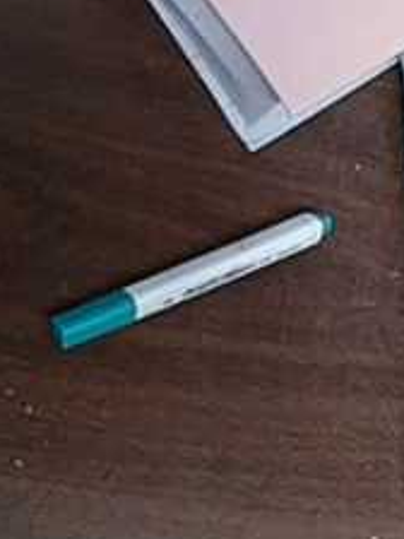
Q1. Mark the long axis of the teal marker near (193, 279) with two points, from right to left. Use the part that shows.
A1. (332, 219) and (53, 337)

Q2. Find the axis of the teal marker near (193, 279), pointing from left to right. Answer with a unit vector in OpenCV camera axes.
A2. [0.84, -0.35, 0.40]

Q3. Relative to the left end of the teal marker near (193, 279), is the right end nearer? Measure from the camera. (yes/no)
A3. no

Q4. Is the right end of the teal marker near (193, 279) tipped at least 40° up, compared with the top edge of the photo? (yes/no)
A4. no

